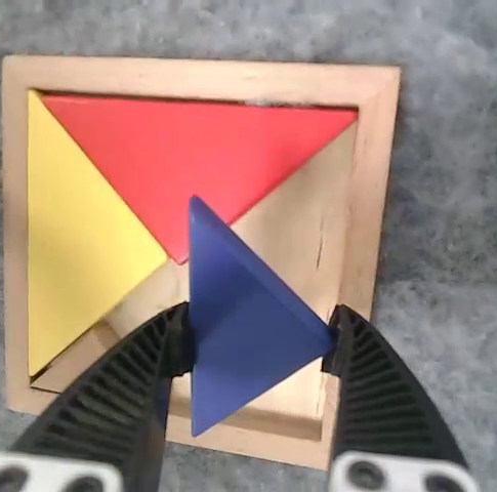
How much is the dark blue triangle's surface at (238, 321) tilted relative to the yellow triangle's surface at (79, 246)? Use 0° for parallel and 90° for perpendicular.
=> 17 degrees
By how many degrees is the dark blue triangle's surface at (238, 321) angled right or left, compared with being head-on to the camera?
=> left by 14 degrees
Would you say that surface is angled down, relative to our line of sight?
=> yep
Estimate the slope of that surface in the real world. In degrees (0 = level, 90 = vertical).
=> 16 degrees
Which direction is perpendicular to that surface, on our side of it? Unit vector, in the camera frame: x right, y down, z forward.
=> (-0.18, 0.45, -0.88)
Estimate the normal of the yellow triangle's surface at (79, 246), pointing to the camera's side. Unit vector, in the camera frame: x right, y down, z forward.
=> (-0.23, 0.17, -0.96)
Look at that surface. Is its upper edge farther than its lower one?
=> nope
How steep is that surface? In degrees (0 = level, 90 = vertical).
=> 2 degrees
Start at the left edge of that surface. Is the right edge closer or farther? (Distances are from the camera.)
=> closer
